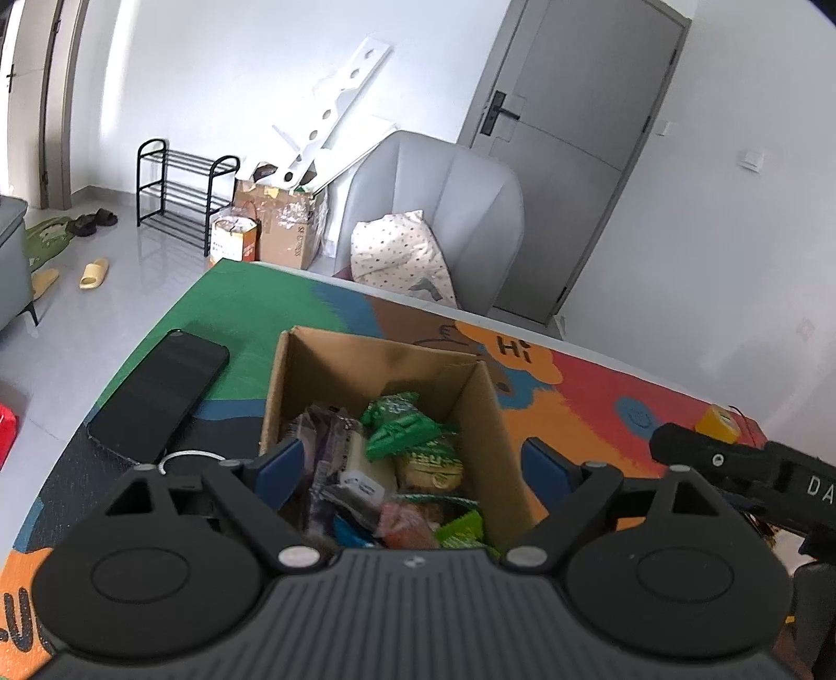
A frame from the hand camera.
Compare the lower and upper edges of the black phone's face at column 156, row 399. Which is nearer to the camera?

lower

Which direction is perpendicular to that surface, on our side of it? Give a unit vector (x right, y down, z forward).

x=0.31, y=-0.77, z=-0.56

